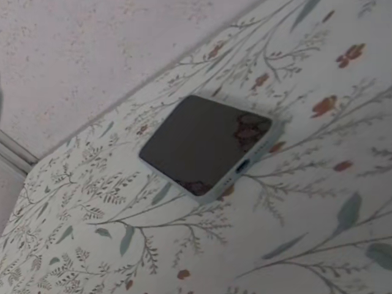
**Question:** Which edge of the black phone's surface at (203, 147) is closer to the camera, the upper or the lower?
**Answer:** the lower edge

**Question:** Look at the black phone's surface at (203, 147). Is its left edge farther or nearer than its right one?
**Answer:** farther

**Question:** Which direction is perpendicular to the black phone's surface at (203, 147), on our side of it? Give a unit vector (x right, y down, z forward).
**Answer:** [-0.64, -0.57, -0.51]

